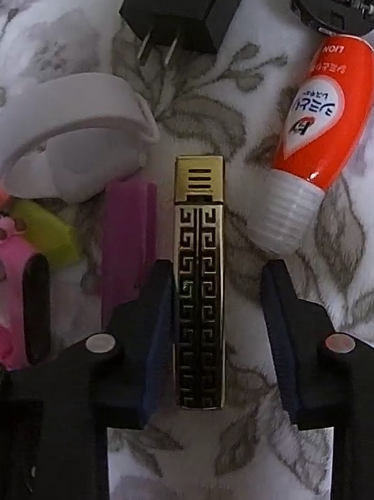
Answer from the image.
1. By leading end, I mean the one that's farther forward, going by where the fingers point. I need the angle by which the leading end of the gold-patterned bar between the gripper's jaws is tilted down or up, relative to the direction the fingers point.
Up by 63°.
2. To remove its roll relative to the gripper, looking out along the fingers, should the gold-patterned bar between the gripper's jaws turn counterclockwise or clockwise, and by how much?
0°.
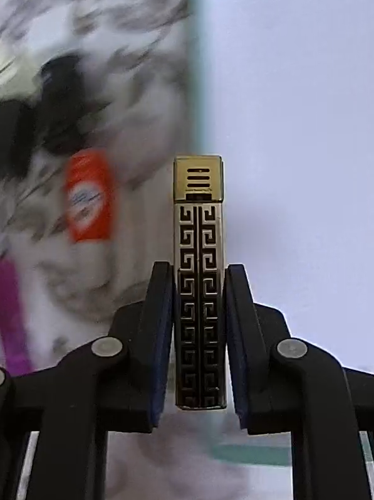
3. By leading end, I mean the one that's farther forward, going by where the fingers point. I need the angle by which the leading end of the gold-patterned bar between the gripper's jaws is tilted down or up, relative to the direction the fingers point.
Up by 55°.
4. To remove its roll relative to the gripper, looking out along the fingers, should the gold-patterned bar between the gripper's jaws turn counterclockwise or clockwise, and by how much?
Turn it clockwise by 1°.
